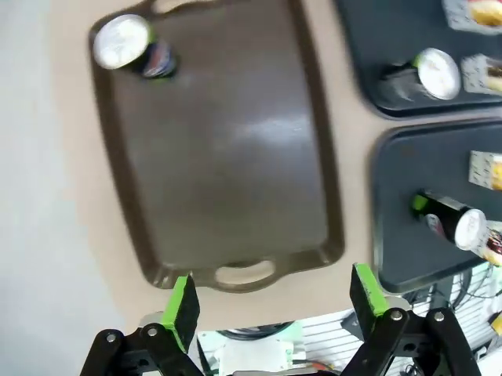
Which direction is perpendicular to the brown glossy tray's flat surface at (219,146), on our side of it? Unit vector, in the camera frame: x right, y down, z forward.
x=0.01, y=0.24, z=-0.97
